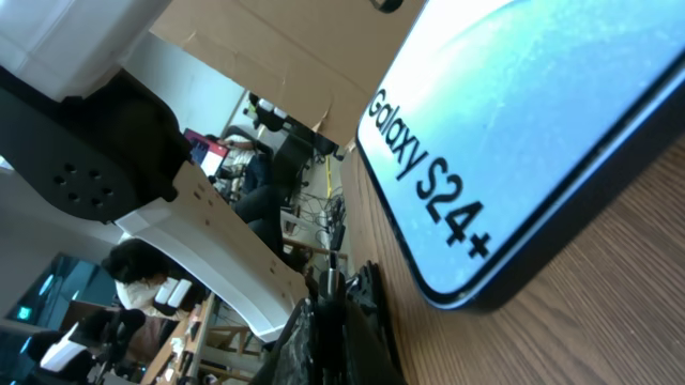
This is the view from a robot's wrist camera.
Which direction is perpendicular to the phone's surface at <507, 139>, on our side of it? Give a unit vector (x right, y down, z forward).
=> [-0.87, -0.32, -0.38]
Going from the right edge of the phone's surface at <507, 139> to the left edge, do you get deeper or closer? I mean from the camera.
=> deeper
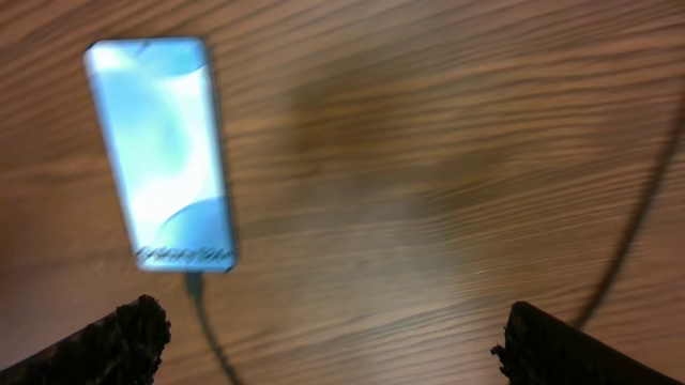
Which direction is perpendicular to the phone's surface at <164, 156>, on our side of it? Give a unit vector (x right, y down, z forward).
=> [-0.07, 0.34, -0.94]
